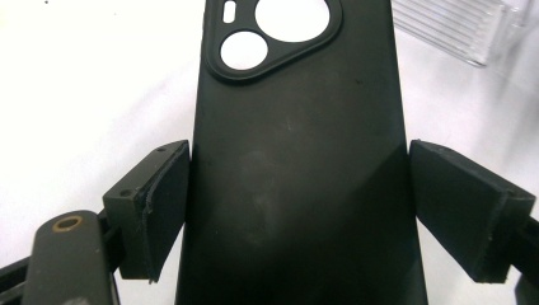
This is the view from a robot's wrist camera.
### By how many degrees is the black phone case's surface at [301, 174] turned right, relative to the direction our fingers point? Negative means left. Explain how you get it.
Normal (right, down, forward): (-0.06, -0.27, -0.96)
Fingers: (0.00, -0.30, 0.95)
Result: -4

